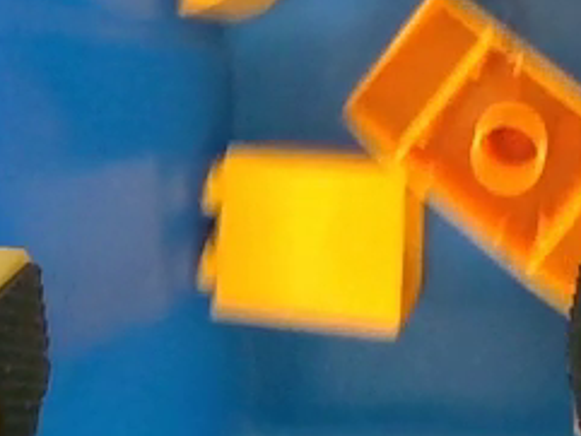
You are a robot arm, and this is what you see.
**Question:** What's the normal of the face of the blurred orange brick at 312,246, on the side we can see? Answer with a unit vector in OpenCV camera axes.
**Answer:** x=-0.29, y=0.12, z=-0.95

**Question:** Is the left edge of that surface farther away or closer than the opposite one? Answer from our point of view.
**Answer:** Farther away

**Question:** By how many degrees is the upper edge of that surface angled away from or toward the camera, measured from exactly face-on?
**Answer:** Toward the camera by 9 degrees

